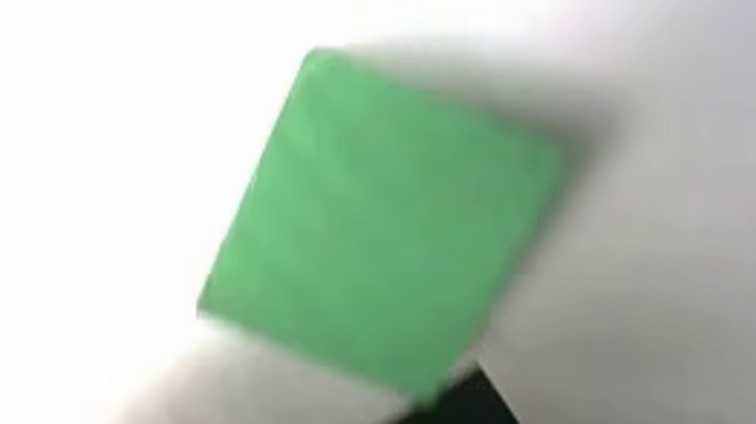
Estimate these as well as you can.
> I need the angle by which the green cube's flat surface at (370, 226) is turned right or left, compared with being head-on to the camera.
right by 1 deg
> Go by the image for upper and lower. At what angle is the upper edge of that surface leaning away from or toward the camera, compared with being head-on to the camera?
toward by 5 deg
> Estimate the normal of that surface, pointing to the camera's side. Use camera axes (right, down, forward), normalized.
x=0.02, y=0.08, z=-1.00
